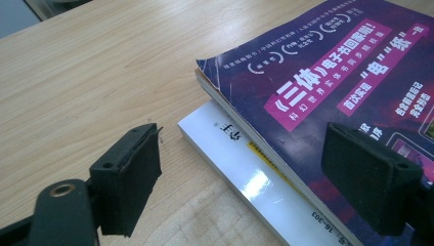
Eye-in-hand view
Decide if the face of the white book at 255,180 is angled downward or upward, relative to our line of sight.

upward

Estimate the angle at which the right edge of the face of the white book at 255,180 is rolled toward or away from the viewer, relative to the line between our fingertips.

7° toward the viewer

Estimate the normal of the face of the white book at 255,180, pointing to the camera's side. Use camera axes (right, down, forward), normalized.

(-0.12, -0.55, -0.83)

